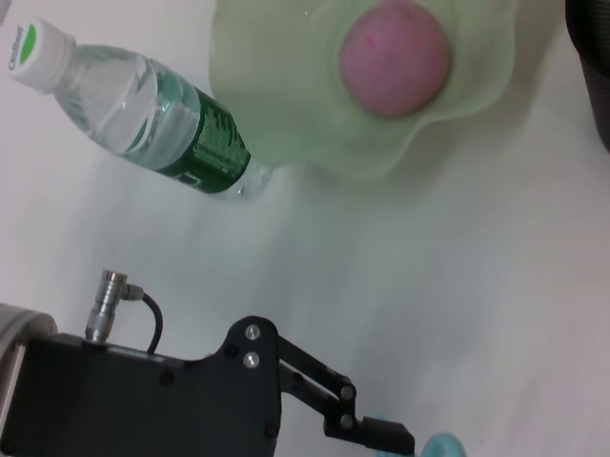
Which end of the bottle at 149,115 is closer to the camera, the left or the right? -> Left
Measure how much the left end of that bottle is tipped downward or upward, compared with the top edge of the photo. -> Up by 31 degrees
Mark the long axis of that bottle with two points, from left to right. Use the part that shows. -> 14,33 and 264,186
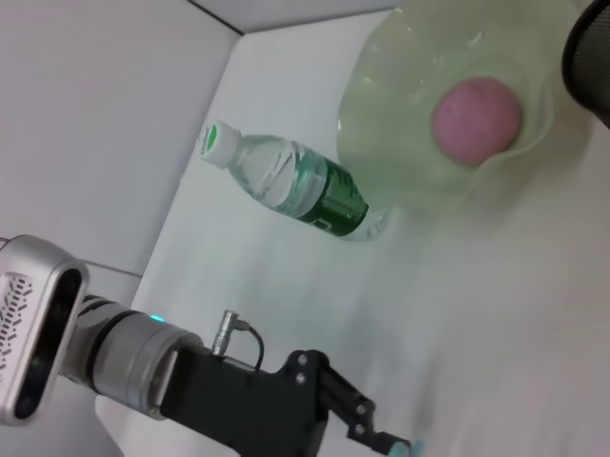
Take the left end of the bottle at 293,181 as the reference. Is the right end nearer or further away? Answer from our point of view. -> Further away
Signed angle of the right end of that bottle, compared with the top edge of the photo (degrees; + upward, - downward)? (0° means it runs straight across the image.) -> -30
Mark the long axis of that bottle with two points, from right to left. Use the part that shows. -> 380,233 and 203,129
